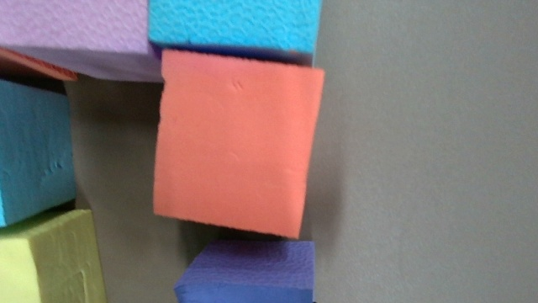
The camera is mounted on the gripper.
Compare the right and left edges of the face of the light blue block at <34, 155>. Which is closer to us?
the left edge
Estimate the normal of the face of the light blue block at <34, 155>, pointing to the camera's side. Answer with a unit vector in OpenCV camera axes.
[0.99, 0.03, 0.11]
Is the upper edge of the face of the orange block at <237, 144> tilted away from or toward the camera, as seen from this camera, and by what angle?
2 degrees toward the camera
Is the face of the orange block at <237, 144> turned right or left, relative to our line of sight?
left
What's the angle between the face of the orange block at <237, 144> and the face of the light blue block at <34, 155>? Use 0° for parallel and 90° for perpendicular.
78 degrees
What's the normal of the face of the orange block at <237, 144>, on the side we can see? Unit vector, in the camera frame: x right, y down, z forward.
[-0.11, 0.05, -0.99]
